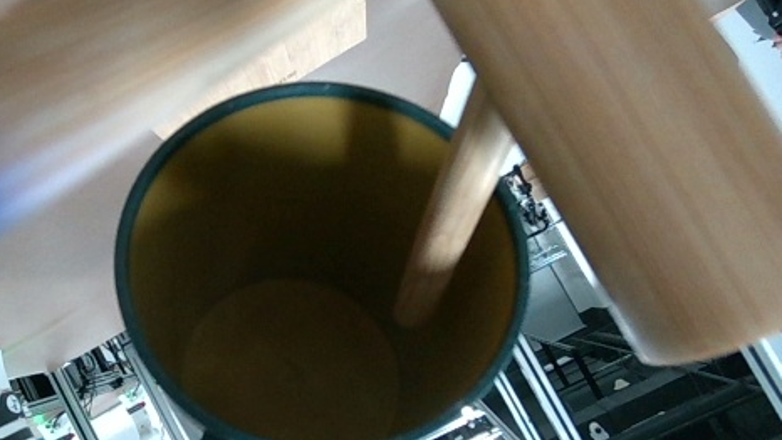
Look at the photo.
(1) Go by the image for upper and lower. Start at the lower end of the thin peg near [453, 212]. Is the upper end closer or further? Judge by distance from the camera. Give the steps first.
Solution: Ends: upper [504, 87]; lower [406, 326]
Axis, lower to upper (right, down, forward): [0.15, -0.58, -0.80]
Result: Closer
